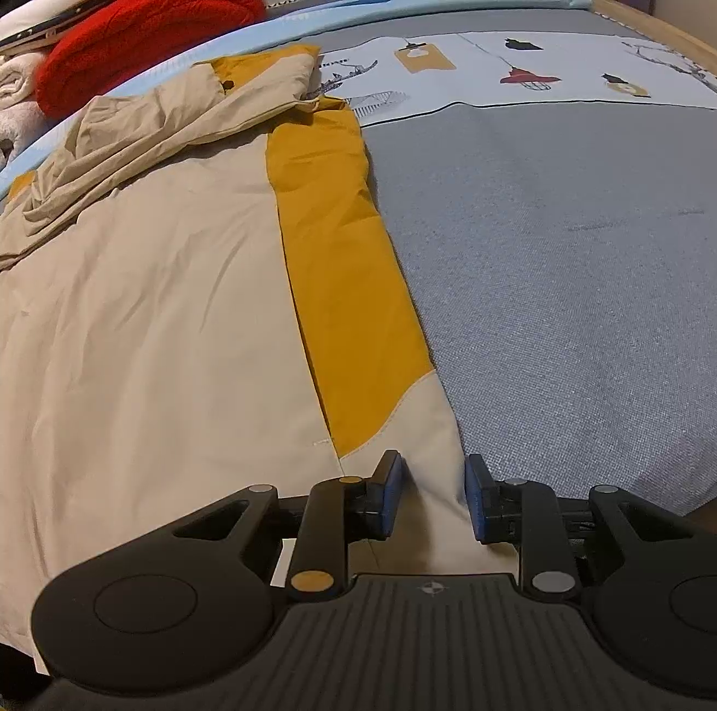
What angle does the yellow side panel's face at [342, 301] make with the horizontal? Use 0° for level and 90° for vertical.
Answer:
2 degrees
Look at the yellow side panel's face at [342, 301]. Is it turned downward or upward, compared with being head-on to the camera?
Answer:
up
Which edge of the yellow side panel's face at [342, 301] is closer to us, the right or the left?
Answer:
right
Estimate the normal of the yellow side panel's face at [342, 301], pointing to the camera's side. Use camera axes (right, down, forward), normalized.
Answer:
(-0.22, -0.49, -0.84)
